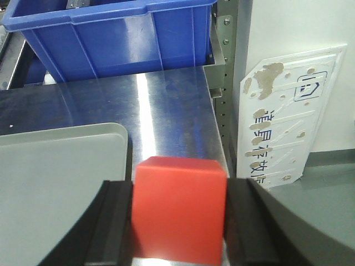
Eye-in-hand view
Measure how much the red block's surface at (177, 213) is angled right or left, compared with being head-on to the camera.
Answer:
Left by 1 degree
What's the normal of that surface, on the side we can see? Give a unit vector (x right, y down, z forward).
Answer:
[-0.02, 0.05, -1.00]
